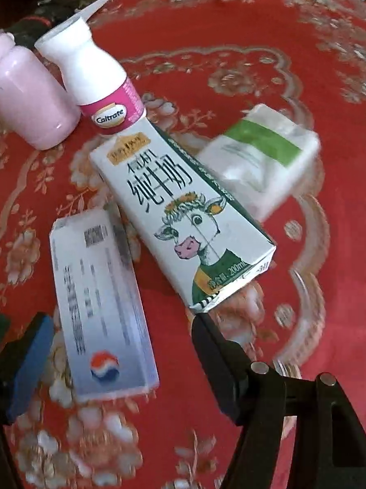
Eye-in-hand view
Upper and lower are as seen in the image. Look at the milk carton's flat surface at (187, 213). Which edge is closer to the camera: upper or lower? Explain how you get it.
Normal (right, down, forward): x=-0.17, y=-0.35, z=-0.92
Result: lower
